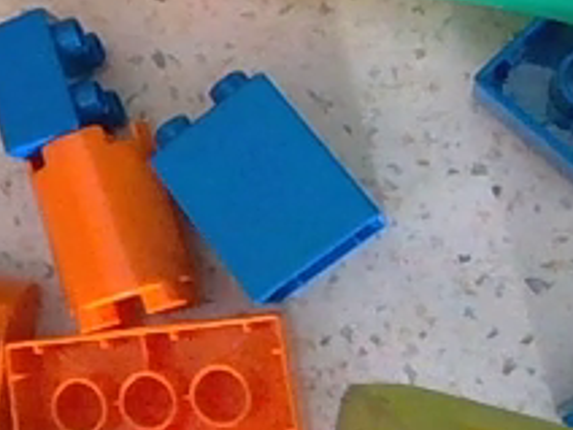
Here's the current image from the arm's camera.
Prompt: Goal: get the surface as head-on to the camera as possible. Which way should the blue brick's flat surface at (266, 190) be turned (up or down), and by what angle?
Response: Turn it down by 6 degrees.

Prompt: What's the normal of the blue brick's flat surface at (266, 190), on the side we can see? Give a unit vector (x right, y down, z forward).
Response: (-0.14, -0.09, -0.99)

